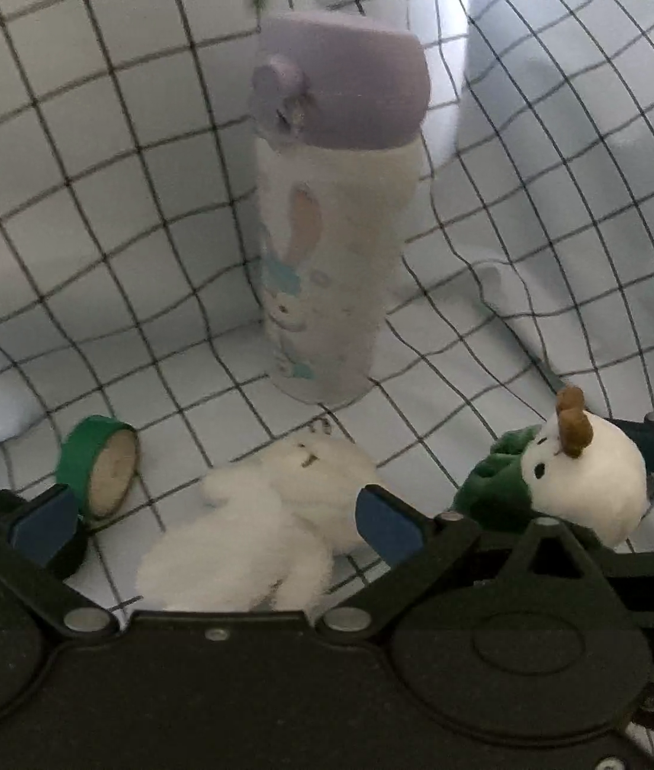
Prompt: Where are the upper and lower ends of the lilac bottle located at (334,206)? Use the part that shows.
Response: (339,12) and (313,404)

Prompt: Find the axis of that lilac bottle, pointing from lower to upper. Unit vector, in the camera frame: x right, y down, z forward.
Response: x=0.09, y=-0.57, z=-0.82

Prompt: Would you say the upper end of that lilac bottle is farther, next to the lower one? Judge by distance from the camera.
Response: No

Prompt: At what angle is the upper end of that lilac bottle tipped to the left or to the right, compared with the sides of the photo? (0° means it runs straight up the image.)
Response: 4° to the right

